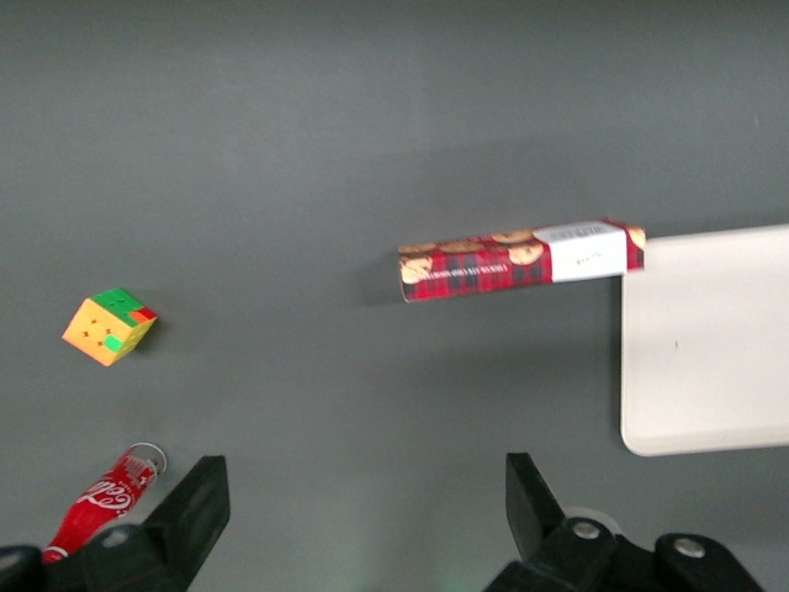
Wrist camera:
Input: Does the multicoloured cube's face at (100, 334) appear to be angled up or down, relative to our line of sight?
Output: Down
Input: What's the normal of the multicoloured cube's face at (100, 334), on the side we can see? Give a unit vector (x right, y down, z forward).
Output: (-0.05, 0.19, -0.98)
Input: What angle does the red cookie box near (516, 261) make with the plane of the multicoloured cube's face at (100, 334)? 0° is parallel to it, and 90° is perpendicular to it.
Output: 3°
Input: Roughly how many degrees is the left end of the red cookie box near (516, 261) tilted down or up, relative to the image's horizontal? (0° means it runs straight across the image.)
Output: 9° down
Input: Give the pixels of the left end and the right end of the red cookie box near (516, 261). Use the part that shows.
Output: (400, 280) and (646, 240)
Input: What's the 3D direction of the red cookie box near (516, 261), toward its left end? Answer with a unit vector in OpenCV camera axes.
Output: (-0.99, 0.16, 0.03)
